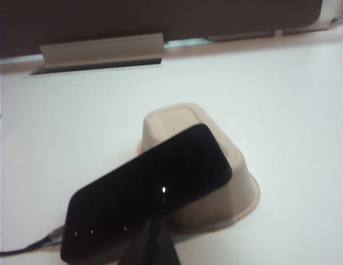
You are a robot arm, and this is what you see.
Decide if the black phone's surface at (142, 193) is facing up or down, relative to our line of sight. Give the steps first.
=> Normal (right, down, forward): x=-0.43, y=-0.65, z=-0.62
Result: Up.
